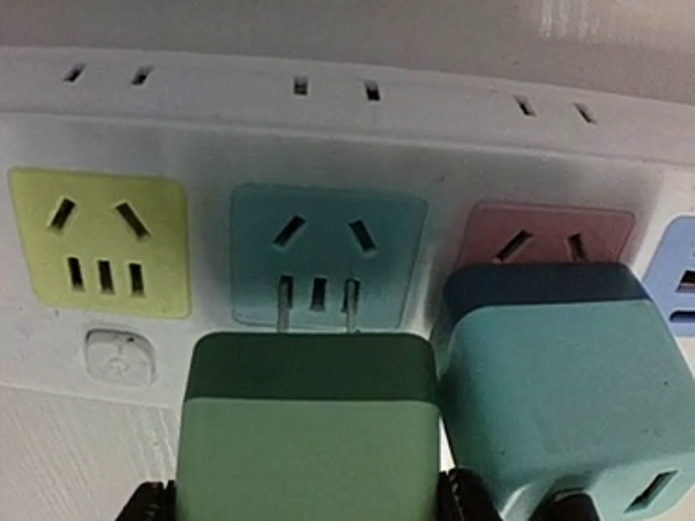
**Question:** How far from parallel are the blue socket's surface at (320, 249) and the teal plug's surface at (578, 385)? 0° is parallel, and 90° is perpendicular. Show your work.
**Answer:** Normal (right, down, forward): [0.03, 0.63, -0.77]
Other normal: [0.06, -0.68, -0.73]
Result: 82 degrees

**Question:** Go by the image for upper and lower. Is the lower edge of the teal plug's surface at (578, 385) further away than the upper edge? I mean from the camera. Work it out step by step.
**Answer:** Normal (right, down, forward): [0.06, -0.68, -0.73]
Result: no

